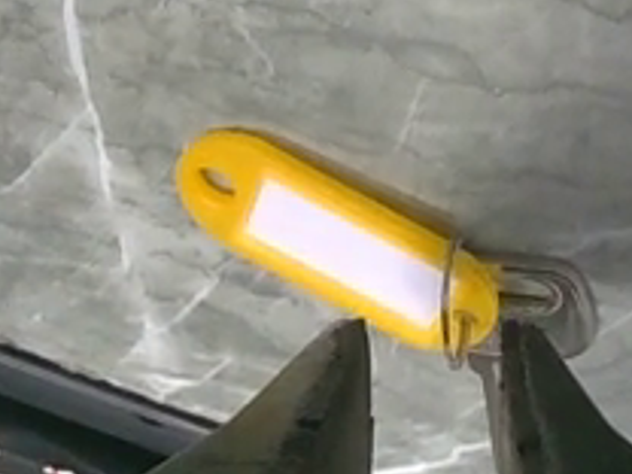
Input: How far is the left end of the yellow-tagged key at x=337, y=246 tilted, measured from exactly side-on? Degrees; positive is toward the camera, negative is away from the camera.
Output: -2
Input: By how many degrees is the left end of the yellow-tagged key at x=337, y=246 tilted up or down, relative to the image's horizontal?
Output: 29 degrees up
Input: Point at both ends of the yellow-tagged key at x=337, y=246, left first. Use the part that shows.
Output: x=180, y=159 and x=491, y=330
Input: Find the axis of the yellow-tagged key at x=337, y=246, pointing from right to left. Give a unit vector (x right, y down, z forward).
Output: (-0.87, -0.49, 0.06)
